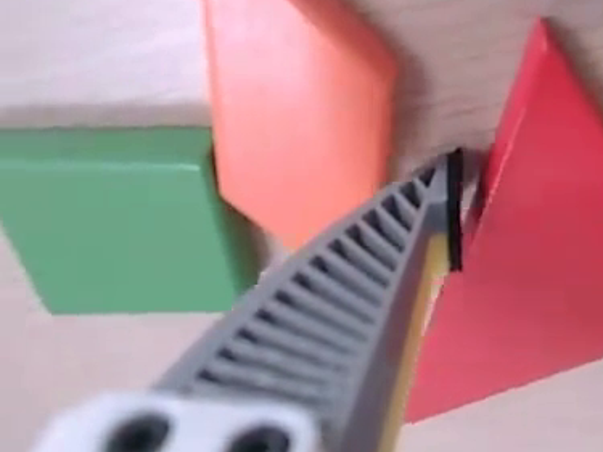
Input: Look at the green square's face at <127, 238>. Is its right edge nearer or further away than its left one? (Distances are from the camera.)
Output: Nearer.
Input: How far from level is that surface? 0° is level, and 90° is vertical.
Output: 1°.
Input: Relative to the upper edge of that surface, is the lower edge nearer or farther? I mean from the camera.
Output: Farther.
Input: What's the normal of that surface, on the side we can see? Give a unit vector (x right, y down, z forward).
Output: x=-0.15, y=0.72, z=-0.67
